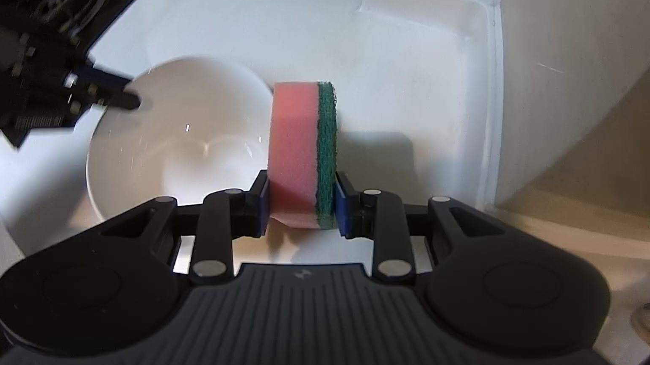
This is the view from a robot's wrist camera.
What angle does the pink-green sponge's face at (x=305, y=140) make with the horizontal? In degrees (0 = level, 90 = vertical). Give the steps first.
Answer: Normal (right, down, forward): x=0.04, y=-0.24, z=-0.97
Up: x=-0.01, y=-0.33, z=-0.94
Result: 6 degrees.
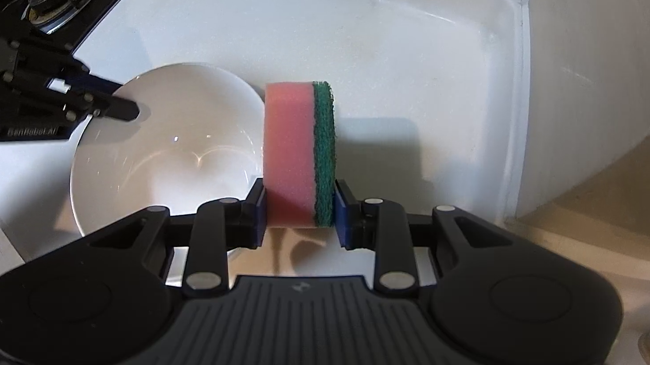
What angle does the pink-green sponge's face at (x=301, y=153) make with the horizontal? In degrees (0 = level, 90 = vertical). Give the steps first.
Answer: Normal (right, down, forward): x=0.06, y=-0.10, z=-0.99
Up: x=-0.01, y=-0.30, z=-0.95
Result: 12 degrees.
